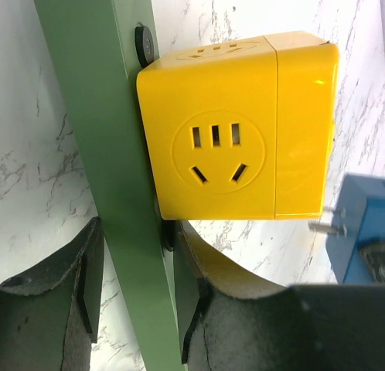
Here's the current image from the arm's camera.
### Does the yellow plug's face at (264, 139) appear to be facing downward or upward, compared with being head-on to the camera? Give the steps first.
Normal (right, down, forward): x=-0.11, y=0.51, z=-0.85
Result: downward

